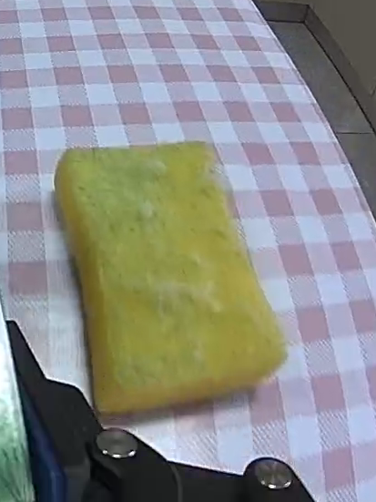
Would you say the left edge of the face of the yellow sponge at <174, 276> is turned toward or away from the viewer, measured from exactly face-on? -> Toward.
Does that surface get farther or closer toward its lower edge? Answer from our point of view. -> Closer.
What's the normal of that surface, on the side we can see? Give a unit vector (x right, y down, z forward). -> x=0.25, y=-0.54, z=-0.81
